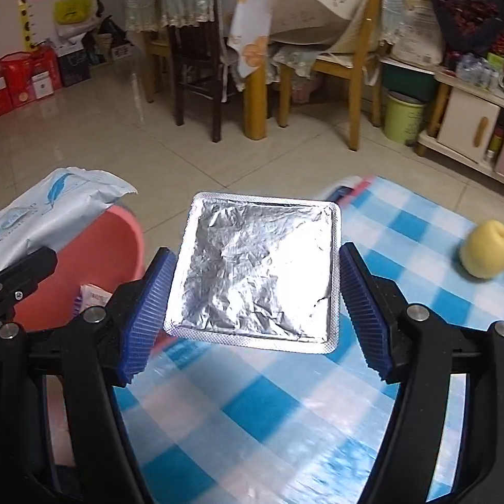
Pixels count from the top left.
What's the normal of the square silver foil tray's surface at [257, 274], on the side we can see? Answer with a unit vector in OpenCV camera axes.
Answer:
[-0.10, -0.40, -0.91]
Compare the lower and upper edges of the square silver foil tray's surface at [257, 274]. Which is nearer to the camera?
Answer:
Lower
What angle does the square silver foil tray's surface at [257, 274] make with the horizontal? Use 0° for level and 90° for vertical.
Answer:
18 degrees
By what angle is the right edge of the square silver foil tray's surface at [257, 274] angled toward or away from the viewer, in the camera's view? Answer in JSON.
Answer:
{"direction": "toward", "degrees": 5}
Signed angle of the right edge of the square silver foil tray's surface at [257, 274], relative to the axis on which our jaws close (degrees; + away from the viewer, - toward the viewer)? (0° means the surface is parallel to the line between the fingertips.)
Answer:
-5
